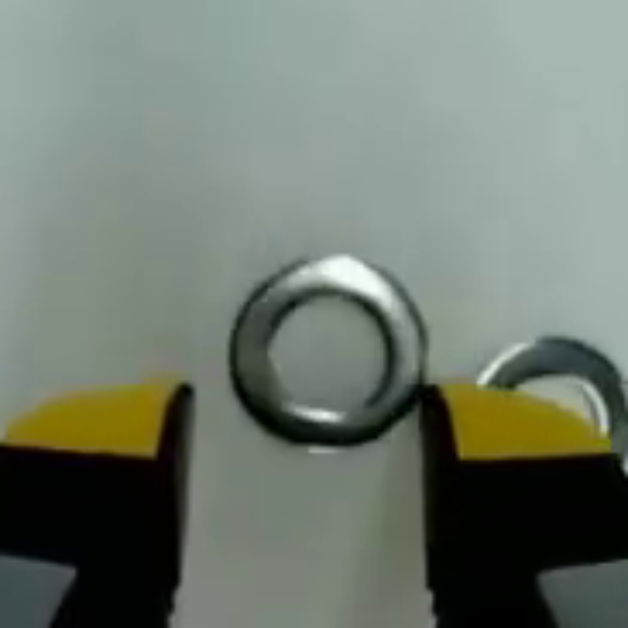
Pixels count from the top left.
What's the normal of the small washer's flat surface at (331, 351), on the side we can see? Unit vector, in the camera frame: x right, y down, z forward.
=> [0.03, -0.02, -1.00]
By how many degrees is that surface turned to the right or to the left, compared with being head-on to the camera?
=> 3° to the right.
